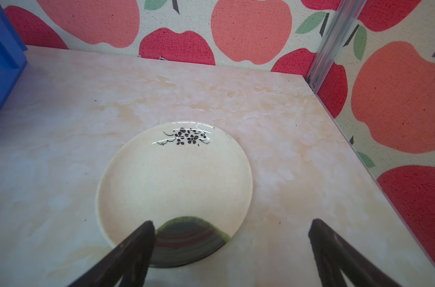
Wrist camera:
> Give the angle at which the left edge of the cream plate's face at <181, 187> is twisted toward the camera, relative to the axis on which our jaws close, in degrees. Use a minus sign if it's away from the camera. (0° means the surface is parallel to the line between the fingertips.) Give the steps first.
Normal (right, down, forward): (0.06, -0.65, -0.76)
Line between the fingertips: (1.00, 0.00, -0.08)
Result: 7
